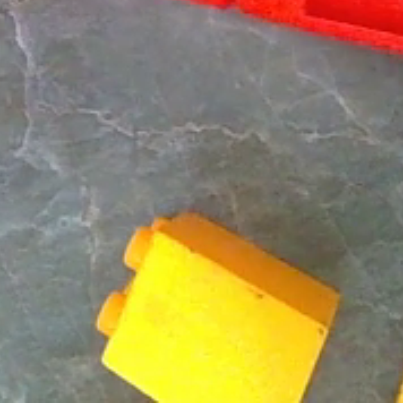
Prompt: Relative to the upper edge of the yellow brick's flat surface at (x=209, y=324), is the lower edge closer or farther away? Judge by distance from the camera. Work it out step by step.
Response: Normal (right, down, forward): (-0.22, 0.13, -0.97)
Result: farther away

